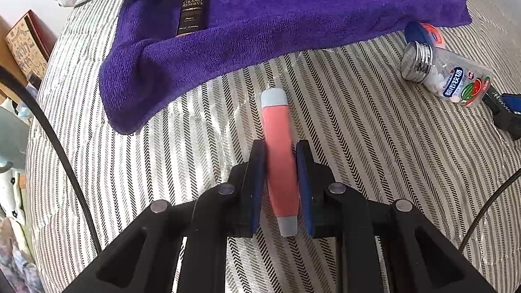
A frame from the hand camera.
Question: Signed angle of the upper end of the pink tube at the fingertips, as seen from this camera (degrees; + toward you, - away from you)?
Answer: -10

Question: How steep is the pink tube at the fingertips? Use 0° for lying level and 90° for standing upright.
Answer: 3 deg

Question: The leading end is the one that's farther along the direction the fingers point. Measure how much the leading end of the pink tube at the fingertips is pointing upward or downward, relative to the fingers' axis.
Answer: 47 deg upward

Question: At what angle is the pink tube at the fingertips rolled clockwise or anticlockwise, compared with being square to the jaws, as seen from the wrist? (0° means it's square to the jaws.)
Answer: 7 deg anticlockwise

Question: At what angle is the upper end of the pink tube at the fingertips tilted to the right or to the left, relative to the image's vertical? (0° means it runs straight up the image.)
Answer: 5 deg to the left

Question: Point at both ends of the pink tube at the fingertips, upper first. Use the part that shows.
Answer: x=273, y=88 and x=287, y=236

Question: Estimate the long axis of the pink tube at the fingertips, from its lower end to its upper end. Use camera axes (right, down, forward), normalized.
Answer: x=-0.06, y=-0.97, z=0.24

